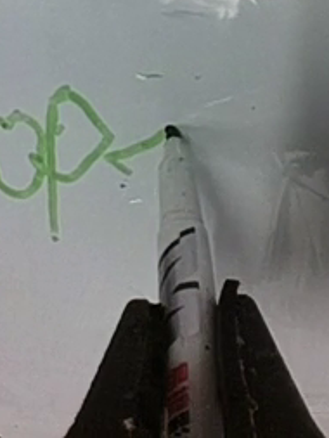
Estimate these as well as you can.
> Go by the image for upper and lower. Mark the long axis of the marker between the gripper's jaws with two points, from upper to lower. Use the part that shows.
column 173, row 126 and column 201, row 437
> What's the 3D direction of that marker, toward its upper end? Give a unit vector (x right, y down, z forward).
x=-0.02, y=-0.56, z=0.83
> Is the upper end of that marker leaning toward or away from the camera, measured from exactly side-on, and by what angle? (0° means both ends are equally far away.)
away from the camera by 55°
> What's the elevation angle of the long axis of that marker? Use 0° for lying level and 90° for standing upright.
33°
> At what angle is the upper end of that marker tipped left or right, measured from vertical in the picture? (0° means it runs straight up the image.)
left by 5°
